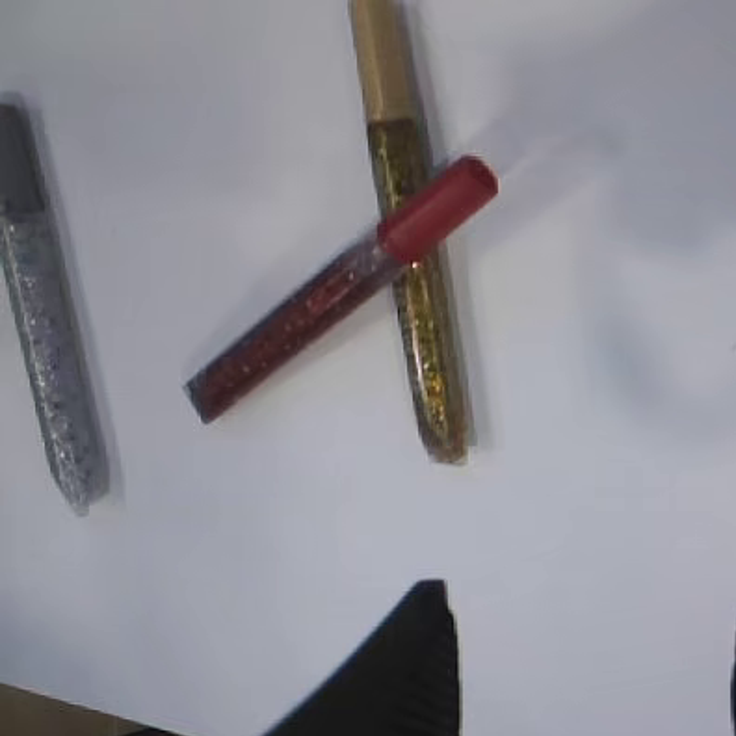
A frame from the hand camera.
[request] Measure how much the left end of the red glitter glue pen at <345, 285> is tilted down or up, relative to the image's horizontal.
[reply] 38 degrees down
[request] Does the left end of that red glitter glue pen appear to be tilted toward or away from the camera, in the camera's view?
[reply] away
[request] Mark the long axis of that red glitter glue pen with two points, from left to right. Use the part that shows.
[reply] <190, 407> and <490, 170>
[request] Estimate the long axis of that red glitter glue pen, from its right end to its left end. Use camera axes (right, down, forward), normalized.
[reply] (-0.61, 0.45, 0.65)
